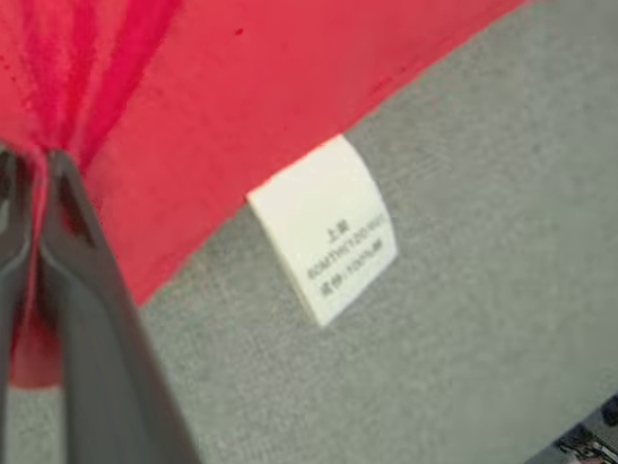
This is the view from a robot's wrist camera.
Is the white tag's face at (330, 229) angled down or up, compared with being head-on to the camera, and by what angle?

6 deg down

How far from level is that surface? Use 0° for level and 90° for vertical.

1 deg

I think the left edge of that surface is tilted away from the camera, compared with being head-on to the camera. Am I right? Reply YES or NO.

NO

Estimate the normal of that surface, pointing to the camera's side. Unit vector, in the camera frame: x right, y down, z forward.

(0.60, 0.09, -0.80)

